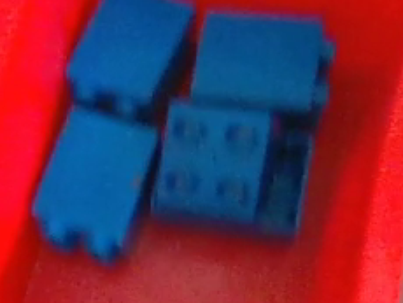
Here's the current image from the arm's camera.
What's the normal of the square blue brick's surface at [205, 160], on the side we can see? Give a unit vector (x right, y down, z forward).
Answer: [-0.22, 0.00, -0.98]
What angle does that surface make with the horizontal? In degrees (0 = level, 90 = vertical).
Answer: 25°
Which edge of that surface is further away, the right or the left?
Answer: Left
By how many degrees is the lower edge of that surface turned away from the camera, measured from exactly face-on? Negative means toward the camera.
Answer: 1
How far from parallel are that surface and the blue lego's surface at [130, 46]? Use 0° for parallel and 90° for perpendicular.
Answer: 25°
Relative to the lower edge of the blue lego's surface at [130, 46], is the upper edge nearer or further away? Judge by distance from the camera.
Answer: Further away
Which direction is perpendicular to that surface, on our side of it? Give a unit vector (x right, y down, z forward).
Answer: [0.00, -0.36, -0.93]
